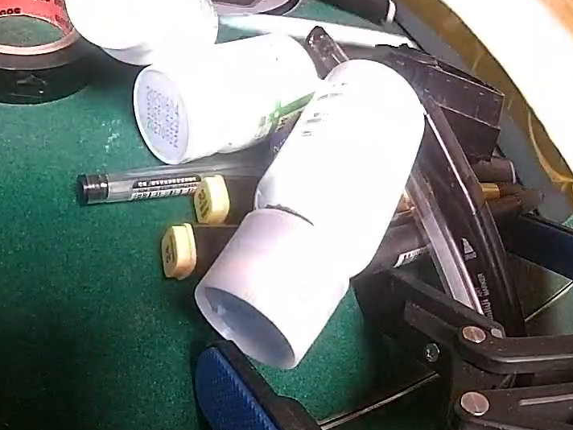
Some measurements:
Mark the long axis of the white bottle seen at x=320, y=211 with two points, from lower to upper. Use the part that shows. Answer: x=237, y=347 and x=385, y=65
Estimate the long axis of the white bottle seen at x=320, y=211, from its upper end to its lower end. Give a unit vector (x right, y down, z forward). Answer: x=-0.46, y=0.74, z=-0.48
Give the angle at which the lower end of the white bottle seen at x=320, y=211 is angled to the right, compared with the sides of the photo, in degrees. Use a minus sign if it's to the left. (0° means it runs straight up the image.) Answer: -28
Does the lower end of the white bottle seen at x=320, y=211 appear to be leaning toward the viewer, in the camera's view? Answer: Yes
